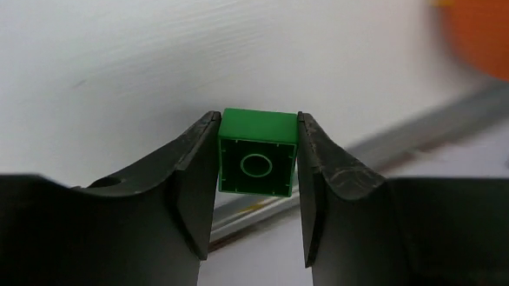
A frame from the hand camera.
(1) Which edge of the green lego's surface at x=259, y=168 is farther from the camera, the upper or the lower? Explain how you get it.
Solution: Normal (right, down, forward): (-0.09, 0.64, -0.76)
Result: lower
